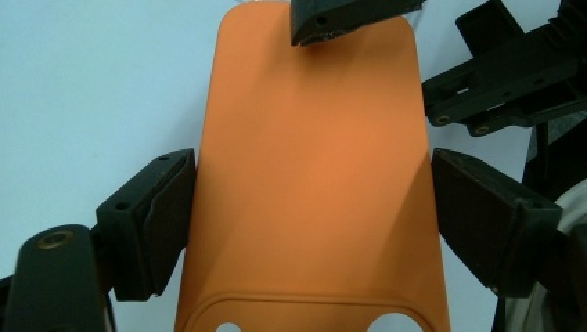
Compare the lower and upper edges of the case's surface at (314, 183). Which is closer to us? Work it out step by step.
Normal (right, down, forward): x=0.01, y=-0.32, z=-0.95
Result: lower

